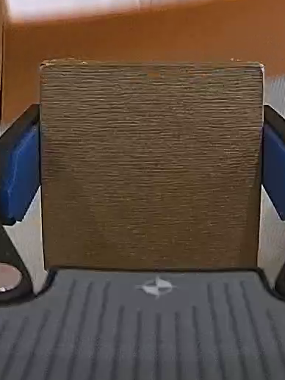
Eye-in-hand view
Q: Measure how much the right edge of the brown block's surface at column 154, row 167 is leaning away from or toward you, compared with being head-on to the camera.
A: Toward me by 1 degree.
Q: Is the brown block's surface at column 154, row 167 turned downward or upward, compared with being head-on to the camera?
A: Downward.
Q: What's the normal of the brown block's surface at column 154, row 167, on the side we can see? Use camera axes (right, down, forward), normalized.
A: (-0.05, 0.27, -0.96)
